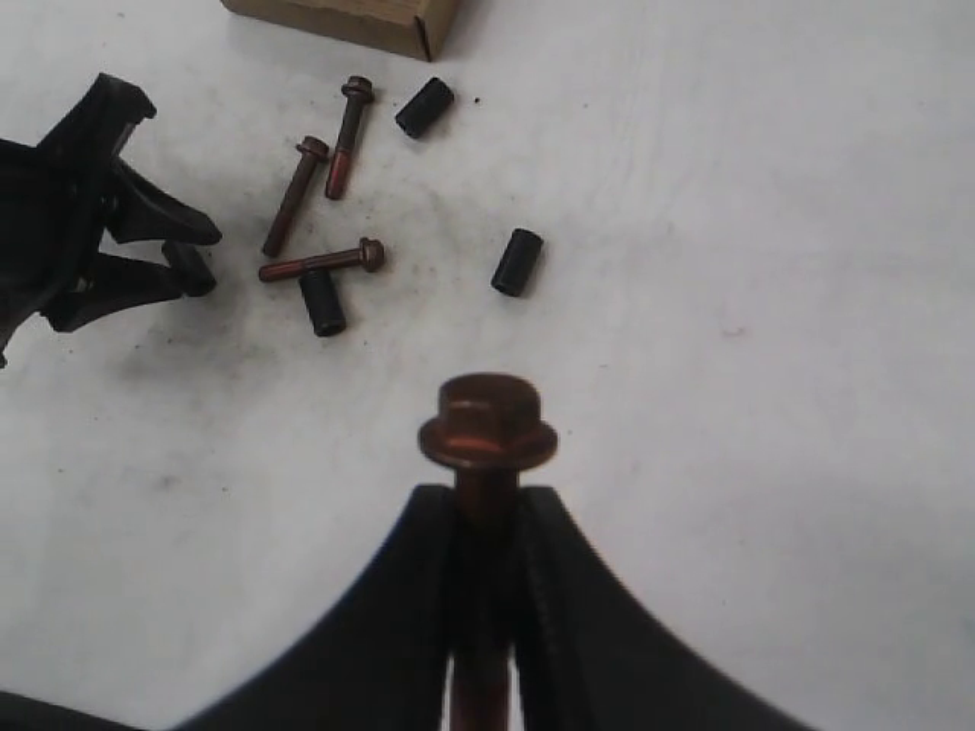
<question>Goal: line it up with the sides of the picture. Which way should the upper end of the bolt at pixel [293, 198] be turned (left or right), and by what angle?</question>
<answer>Turn it left by 23°.</answer>
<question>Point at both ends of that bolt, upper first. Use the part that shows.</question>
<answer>[318, 139] and [269, 256]</answer>
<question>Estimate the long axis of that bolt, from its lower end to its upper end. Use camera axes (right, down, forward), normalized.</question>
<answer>[0.36, -0.93, 0.04]</answer>
